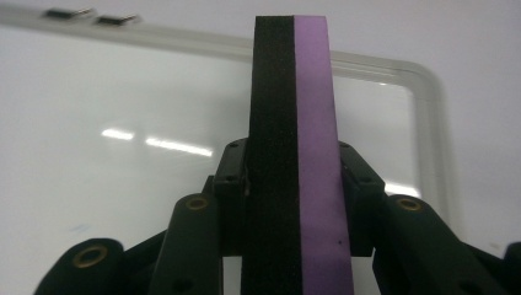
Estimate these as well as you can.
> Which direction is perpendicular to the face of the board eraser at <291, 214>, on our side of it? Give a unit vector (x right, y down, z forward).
[0.01, -0.43, -0.90]
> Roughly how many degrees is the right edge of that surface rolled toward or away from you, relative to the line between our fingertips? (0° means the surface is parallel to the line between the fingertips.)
0 degrees
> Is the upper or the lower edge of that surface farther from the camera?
Upper
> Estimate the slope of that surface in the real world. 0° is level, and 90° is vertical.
2 degrees
